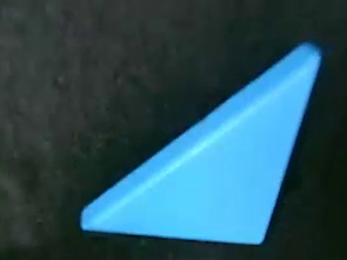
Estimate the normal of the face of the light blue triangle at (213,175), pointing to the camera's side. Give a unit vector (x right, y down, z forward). [0.08, 0.34, -0.94]
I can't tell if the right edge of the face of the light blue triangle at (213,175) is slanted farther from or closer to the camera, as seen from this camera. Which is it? Farther.
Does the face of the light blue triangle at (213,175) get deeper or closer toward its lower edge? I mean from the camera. Deeper.
